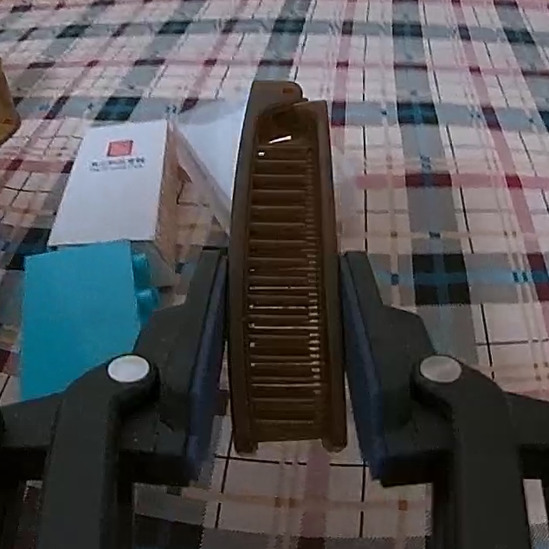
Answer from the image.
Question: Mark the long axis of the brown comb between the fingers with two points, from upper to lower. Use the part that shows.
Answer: x=281, y=81 and x=287, y=452

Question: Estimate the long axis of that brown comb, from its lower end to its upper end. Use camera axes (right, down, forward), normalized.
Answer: [-0.01, -0.93, 0.38]

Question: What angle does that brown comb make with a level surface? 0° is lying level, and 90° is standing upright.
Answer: 16°.

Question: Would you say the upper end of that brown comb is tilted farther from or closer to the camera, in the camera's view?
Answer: Farther.

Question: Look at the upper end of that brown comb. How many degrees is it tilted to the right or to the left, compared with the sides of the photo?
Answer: 1° left.

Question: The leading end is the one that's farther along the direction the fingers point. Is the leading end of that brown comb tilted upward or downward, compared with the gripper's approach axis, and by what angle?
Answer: 37° up.

